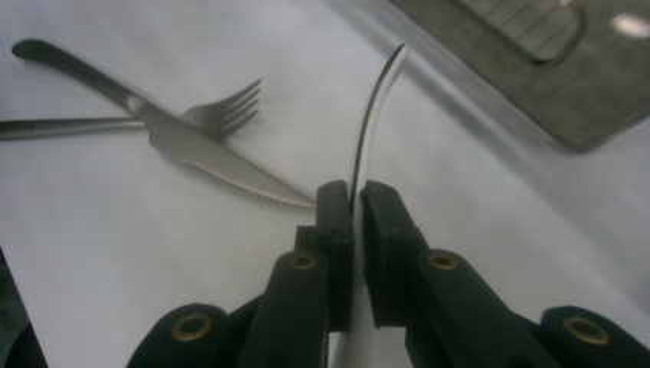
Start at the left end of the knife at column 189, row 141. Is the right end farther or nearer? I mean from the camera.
nearer
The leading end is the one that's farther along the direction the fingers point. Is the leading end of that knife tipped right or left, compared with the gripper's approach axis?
left
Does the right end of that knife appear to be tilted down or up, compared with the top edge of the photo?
down
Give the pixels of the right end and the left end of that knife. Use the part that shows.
column 307, row 217 and column 23, row 34
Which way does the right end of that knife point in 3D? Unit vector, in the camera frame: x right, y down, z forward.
[0.82, 0.49, -0.31]
